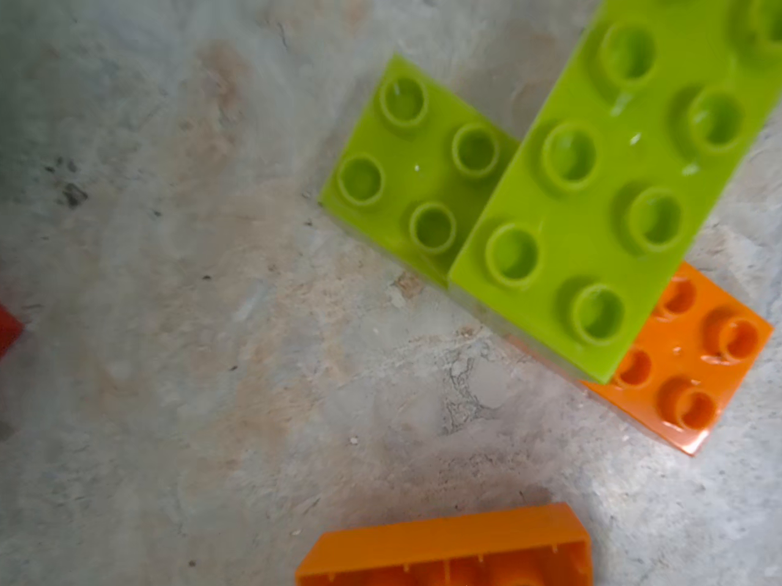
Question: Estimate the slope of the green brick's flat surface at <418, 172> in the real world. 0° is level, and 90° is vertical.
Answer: 8°.

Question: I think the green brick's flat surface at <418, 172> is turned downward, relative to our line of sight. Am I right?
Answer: No.

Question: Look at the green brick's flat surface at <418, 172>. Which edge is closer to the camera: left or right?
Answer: Right.

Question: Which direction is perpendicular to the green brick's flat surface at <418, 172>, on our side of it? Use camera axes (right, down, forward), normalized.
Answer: [-0.20, -0.22, -0.95]

